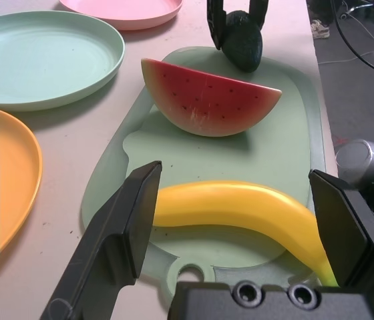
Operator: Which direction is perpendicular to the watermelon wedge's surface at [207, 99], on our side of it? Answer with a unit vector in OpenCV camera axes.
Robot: [-0.17, 0.57, -0.80]
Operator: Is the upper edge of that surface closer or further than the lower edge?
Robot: closer
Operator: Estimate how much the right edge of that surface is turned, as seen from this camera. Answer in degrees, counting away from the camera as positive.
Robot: -7
